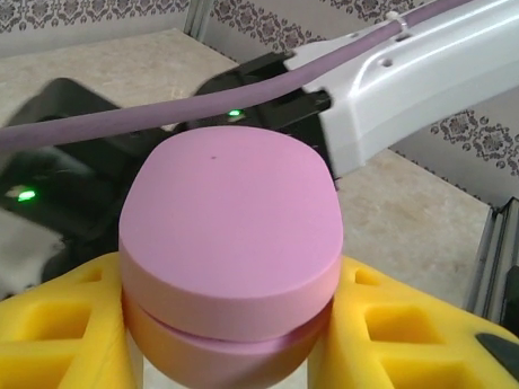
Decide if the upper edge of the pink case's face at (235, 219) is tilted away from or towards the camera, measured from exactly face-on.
away
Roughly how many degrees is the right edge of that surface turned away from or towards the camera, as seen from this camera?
4° away
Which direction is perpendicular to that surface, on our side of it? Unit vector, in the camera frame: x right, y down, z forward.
x=0.08, y=-0.77, z=-0.64
